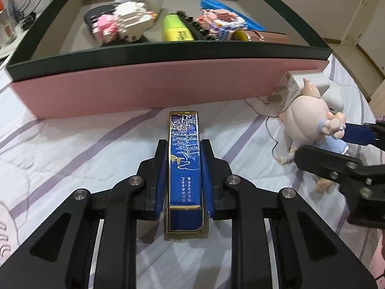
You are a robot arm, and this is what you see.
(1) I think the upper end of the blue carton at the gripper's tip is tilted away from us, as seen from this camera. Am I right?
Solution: yes
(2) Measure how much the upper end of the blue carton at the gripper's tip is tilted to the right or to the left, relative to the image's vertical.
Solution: left by 2 deg
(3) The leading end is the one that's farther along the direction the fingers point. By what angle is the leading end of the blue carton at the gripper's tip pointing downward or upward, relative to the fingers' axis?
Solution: up by 41 deg
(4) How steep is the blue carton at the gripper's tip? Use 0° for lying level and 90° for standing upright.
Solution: 3 deg
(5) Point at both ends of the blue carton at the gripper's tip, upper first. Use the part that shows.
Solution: <182, 111> and <186, 232>
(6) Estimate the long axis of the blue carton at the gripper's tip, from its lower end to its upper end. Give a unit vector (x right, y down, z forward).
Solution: [-0.05, -0.95, 0.32]
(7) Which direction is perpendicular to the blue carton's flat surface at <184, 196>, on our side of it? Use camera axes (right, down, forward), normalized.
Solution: [0.06, -0.26, -0.96]
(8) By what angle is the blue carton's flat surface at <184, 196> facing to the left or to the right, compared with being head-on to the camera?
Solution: right by 1 deg
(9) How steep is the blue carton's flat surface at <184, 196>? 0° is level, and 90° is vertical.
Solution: 9 deg
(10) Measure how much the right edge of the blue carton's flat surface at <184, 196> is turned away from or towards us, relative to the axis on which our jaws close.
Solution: 0 deg
